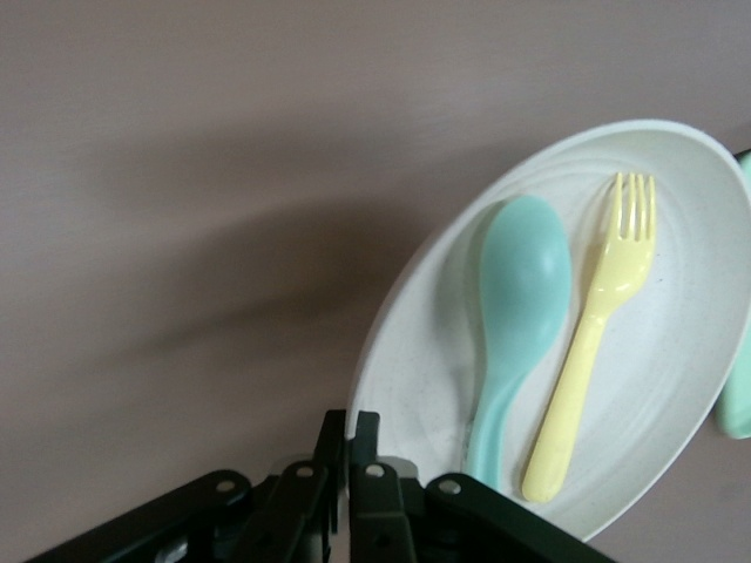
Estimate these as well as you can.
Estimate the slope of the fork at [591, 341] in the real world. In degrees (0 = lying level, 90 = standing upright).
11°
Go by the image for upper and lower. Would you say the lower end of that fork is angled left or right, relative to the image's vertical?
Left
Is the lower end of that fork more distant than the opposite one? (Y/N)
Y
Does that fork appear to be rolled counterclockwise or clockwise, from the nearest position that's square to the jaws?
Clockwise
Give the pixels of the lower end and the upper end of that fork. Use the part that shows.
[531, 501] and [651, 176]
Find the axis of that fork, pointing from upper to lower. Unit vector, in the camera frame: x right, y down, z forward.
x=-0.17, y=0.93, z=0.32
